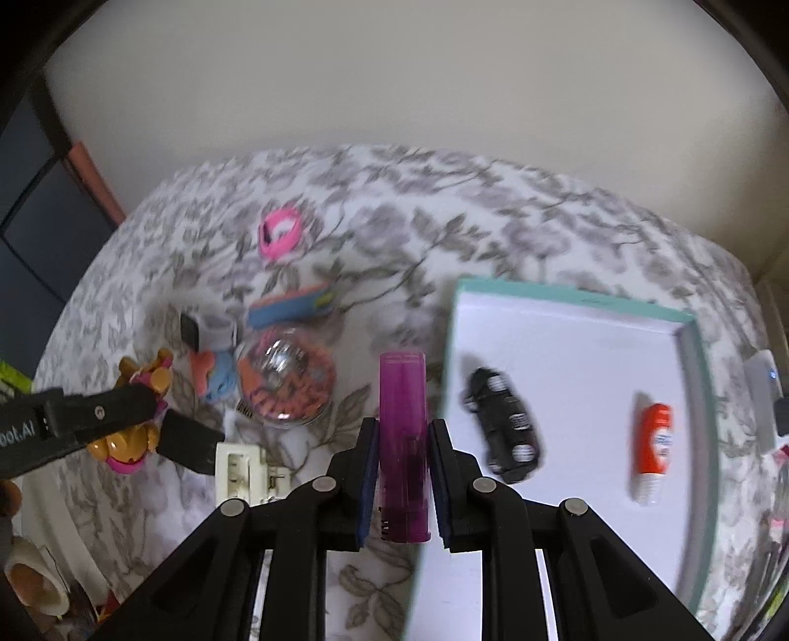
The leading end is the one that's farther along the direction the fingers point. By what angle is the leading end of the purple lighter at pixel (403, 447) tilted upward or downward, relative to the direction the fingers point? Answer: 55 degrees upward
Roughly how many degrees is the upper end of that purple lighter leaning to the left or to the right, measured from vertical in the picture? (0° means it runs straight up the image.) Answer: 1 degree to the left
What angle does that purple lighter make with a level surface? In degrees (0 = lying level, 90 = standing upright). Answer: 7 degrees
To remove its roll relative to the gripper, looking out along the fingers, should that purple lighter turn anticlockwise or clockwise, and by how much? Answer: Turn it 1 degree clockwise
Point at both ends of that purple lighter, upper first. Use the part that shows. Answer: (401, 351) and (405, 542)
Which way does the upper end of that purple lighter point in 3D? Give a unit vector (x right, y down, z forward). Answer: (-0.01, -0.90, 0.43)
